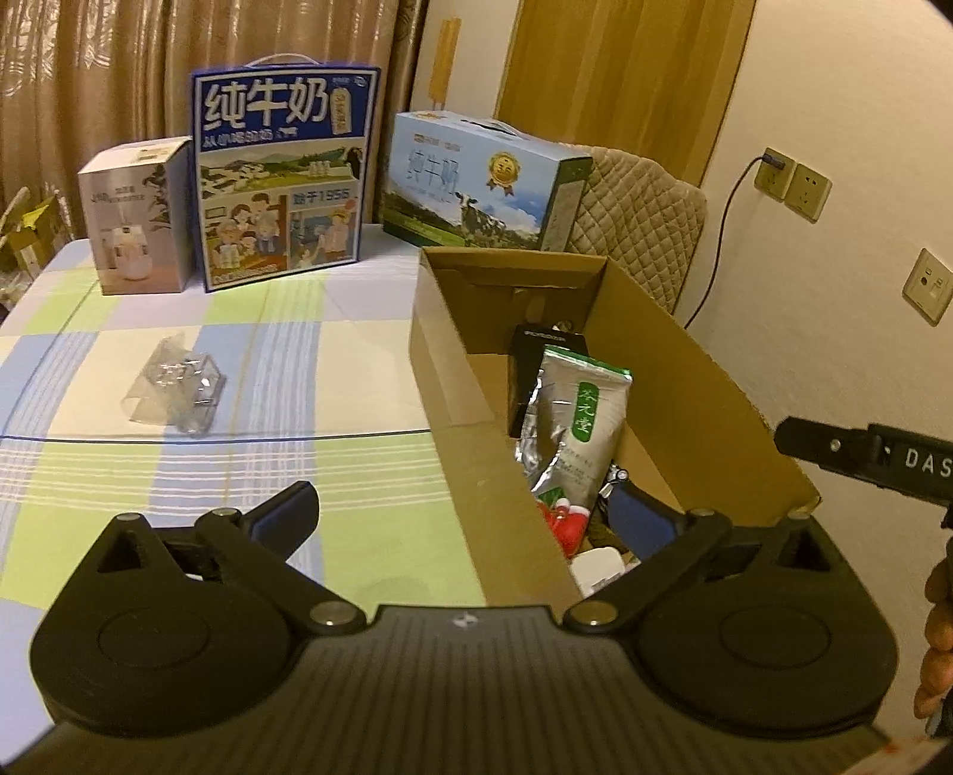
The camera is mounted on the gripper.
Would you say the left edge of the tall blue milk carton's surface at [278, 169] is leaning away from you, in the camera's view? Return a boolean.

false

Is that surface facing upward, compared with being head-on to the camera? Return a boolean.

false

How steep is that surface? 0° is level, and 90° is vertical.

89 degrees

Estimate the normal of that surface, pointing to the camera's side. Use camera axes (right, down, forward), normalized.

(0.57, 0.63, -0.53)

